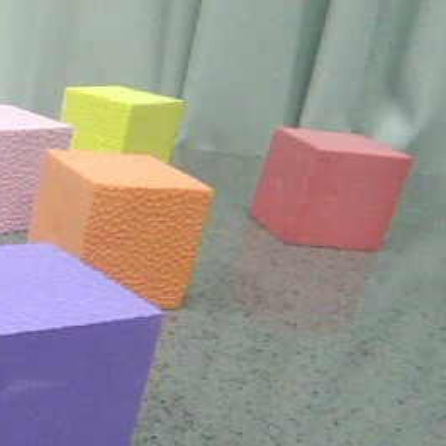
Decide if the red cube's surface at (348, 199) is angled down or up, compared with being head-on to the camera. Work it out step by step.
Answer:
Normal (right, down, forward): x=0.34, y=0.32, z=-0.88
Result: Down.
